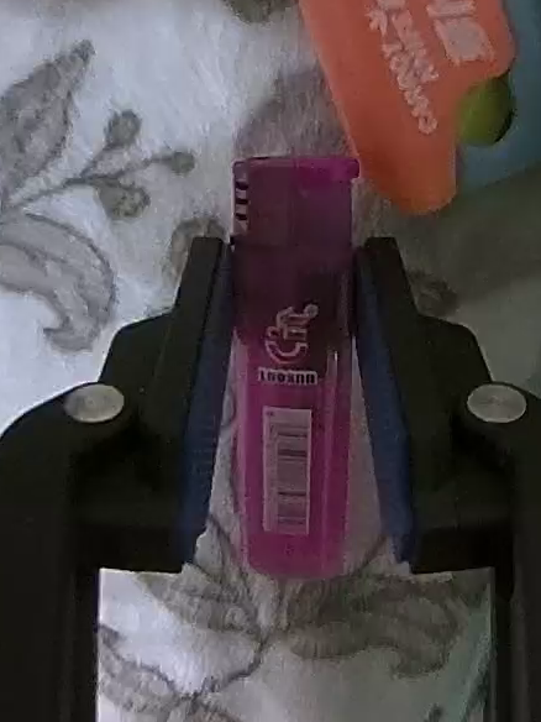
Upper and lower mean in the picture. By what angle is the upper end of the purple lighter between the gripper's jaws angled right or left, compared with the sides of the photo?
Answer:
0 degrees
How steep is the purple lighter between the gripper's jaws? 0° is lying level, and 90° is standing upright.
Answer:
16 degrees
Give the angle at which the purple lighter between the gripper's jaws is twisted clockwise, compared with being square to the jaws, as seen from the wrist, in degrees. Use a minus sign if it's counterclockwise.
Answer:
-1
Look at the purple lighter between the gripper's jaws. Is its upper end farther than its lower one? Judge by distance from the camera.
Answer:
No
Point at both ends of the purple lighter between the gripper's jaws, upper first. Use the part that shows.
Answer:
(x=291, y=157) and (x=292, y=578)
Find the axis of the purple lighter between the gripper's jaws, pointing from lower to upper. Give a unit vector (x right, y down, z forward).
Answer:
x=-0.01, y=-0.91, z=-0.41
